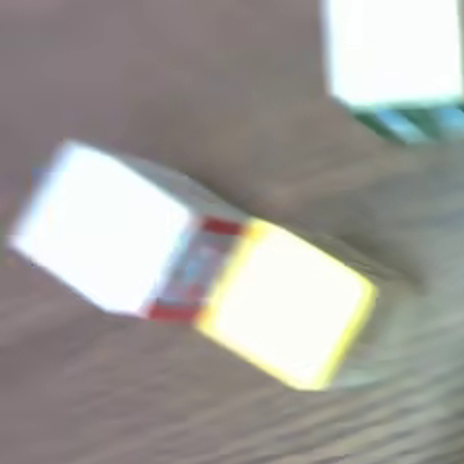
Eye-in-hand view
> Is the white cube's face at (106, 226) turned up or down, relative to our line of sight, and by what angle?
Up by 9 deg.
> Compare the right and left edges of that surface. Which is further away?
Left.
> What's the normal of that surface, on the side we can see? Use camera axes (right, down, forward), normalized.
[-0.57, -0.12, -0.81]
